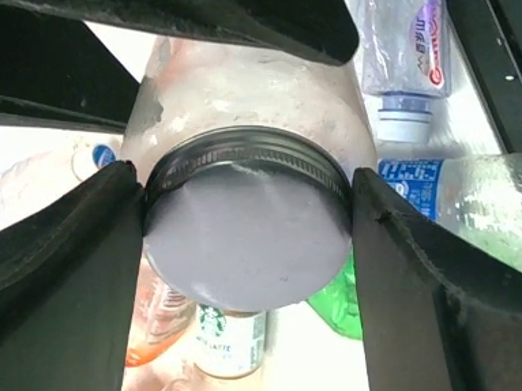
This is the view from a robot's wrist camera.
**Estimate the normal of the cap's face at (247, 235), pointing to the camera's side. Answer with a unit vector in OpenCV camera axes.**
x=0.02, y=0.61, z=-0.79

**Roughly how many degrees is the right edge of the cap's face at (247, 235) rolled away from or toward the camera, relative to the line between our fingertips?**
2° away

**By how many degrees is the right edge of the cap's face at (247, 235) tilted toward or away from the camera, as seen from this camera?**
0°

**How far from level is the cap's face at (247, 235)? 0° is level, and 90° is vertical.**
39°

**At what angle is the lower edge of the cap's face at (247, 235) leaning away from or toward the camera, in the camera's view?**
41° away

